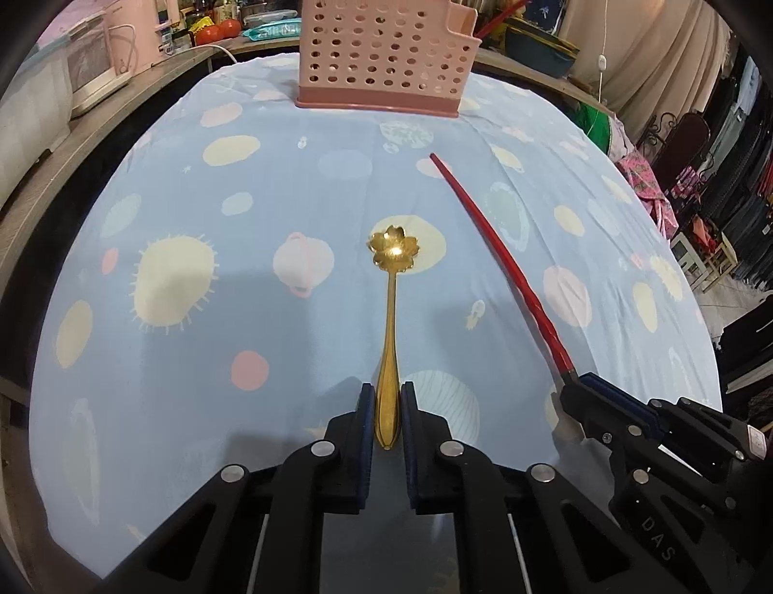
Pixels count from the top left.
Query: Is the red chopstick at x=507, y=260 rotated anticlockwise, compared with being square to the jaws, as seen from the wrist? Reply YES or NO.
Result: YES
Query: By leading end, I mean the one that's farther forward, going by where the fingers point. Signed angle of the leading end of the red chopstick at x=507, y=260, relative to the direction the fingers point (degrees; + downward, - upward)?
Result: -48
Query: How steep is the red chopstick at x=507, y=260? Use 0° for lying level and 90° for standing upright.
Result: 2°.
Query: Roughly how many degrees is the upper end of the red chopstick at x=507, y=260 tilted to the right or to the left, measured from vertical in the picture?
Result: Left by 32°.
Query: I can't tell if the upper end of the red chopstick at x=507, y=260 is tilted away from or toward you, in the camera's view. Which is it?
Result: Away.
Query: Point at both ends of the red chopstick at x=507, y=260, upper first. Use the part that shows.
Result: x=430, y=154 and x=569, y=375
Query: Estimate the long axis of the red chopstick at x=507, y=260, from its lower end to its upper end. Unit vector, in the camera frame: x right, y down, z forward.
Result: x=-0.32, y=-0.82, z=0.48
